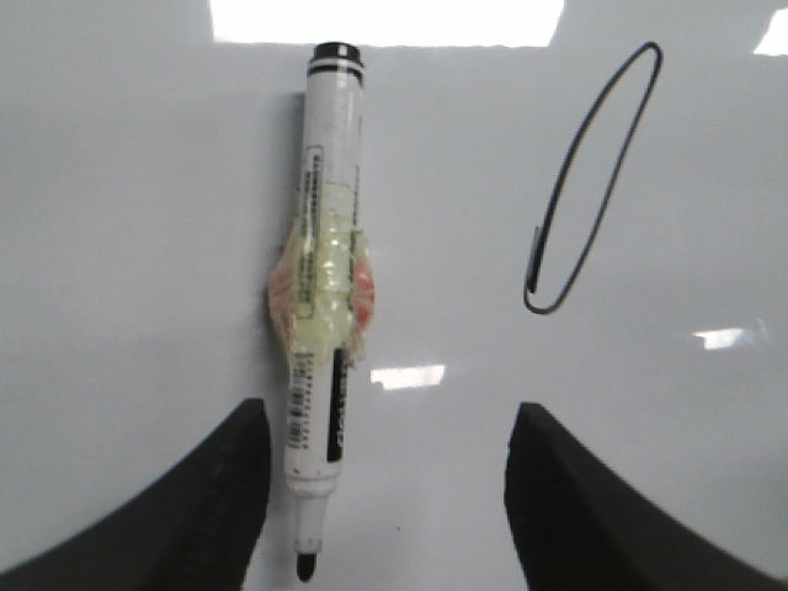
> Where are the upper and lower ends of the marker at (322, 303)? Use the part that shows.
(336, 42) and (305, 580)
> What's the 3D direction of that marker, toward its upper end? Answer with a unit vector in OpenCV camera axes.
[0.05, -1.00, 0.04]
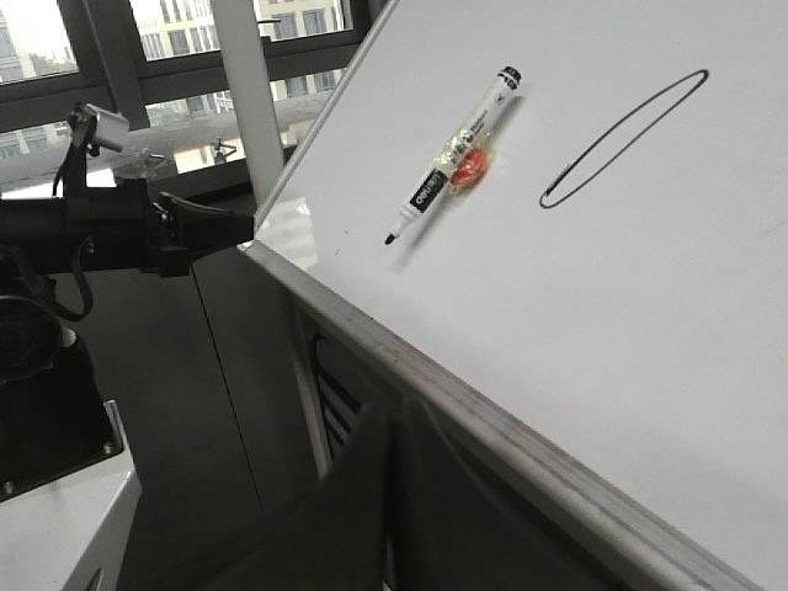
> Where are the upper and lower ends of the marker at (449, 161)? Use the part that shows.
(517, 71) and (387, 244)
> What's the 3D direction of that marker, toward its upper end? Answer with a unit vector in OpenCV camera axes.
[0.60, -0.80, -0.03]
